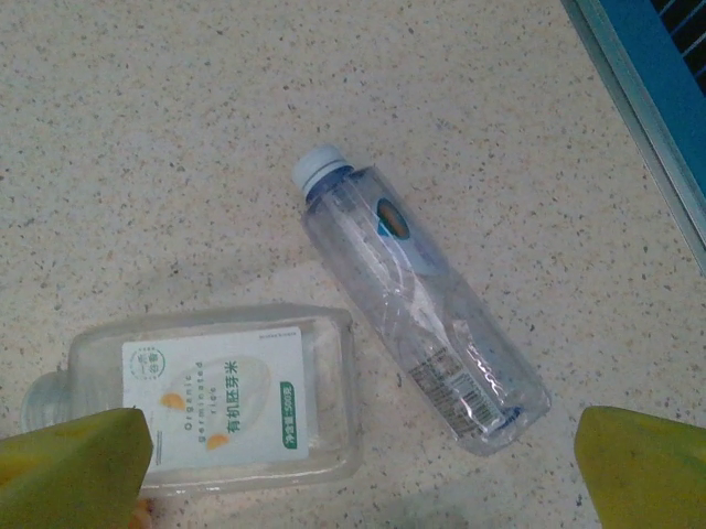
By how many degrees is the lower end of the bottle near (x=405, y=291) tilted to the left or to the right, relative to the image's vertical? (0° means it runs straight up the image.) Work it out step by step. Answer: Ends: lower (x=511, y=441); upper (x=307, y=153)
Result: To the right by 35°
